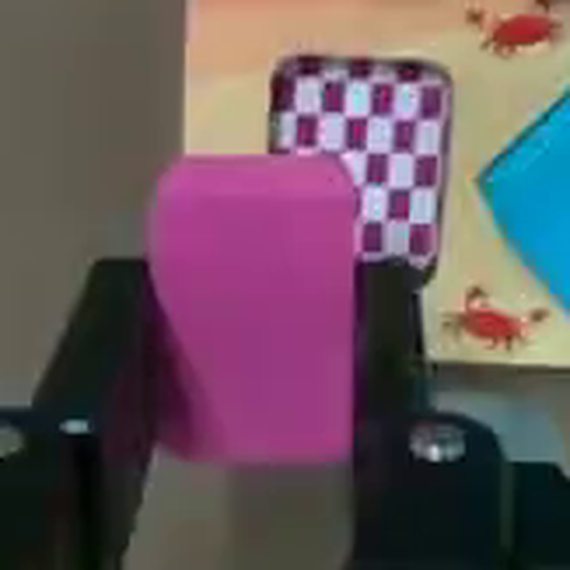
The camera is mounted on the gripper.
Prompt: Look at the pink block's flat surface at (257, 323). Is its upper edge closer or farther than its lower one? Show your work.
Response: Normal (right, down, forward): x=0.01, y=0.38, z=-0.93
Result: Closer.

